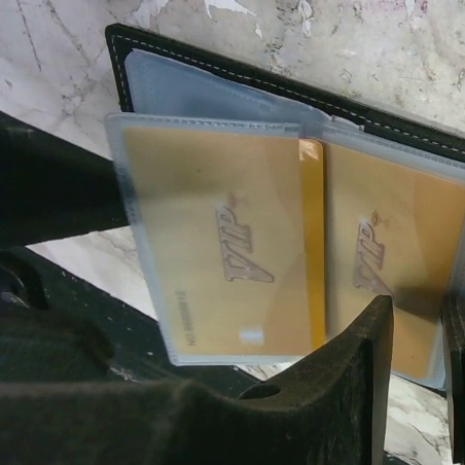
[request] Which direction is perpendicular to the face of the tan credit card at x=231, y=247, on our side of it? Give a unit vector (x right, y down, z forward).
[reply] [-0.21, 0.49, -0.84]
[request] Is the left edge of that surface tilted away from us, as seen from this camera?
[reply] Yes
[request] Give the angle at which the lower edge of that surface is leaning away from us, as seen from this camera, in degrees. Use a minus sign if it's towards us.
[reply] 32
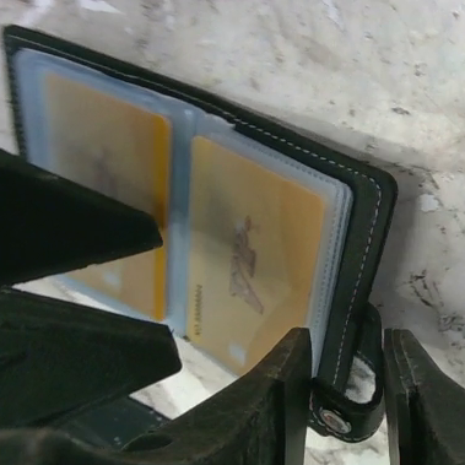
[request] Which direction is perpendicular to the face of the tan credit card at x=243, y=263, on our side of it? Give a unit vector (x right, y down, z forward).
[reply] [-0.62, 0.34, -0.71]
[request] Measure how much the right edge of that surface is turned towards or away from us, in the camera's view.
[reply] Towards us by 41°
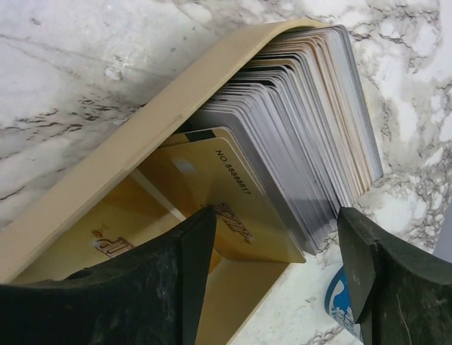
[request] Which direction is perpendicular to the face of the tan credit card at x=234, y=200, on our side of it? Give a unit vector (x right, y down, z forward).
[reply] [-0.48, 0.70, -0.52]
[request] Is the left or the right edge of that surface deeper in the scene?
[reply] The left edge
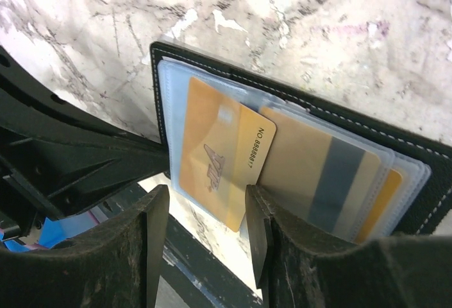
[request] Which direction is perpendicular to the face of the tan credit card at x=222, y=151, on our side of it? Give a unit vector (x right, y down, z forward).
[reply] [-0.62, 0.40, -0.67]
